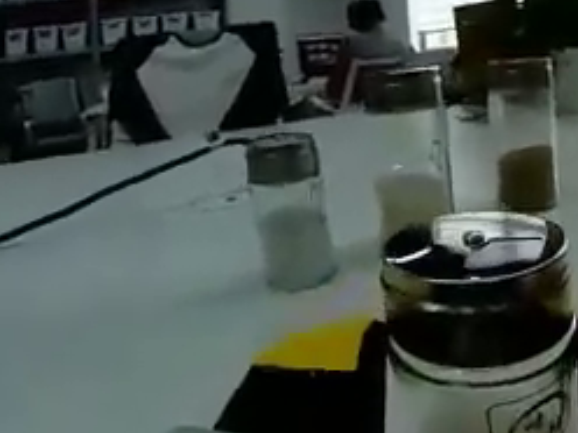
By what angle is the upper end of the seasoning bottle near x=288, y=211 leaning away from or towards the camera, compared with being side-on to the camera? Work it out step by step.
Ends: upper x=277, y=133; lower x=303, y=289
Axis, lower to upper (right, down, forward): [-0.15, -0.95, -0.27]
Result: towards the camera by 16°
